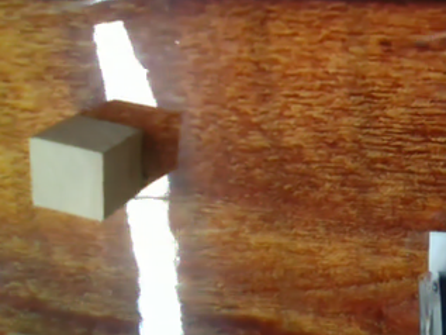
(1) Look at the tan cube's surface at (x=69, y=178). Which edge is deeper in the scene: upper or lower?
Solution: The lower edge.
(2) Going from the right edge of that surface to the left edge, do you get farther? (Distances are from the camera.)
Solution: Yes.
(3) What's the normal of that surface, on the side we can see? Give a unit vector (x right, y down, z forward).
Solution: x=-0.36, y=0.34, z=-0.87
